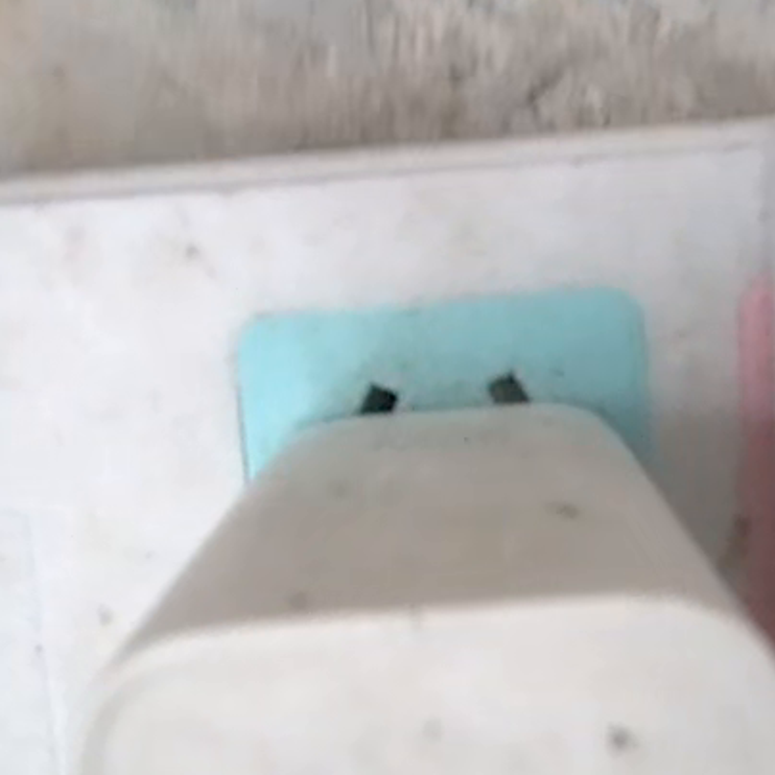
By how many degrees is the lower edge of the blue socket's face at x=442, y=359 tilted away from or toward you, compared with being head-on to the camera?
Away by 6 deg
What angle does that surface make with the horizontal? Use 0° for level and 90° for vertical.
1 deg
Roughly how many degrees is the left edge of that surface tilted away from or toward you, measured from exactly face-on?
Away by 1 deg
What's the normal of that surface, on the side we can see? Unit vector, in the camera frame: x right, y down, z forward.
[-0.07, 0.12, -0.99]
